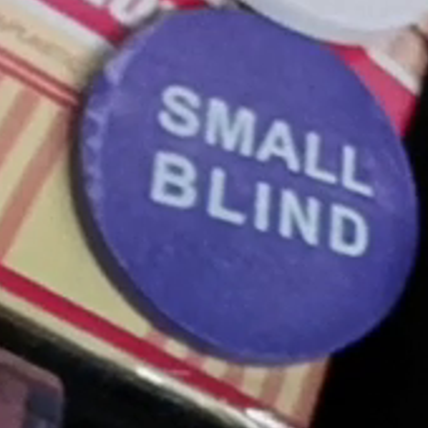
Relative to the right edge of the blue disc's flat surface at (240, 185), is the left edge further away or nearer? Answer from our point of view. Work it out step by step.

Normal (right, down, forward): [0.44, -0.35, -0.83]
Result: Nearer.

